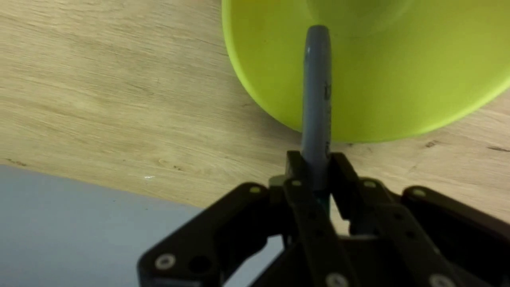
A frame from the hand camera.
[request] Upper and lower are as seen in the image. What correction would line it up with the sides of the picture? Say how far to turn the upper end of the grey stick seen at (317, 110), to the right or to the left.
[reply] 0°.
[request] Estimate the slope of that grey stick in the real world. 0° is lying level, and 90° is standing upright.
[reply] 46°.
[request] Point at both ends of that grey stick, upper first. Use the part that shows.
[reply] (318, 25) and (316, 191)
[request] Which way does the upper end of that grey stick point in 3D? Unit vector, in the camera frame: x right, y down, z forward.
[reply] x=0.01, y=-1.00, z=0.00
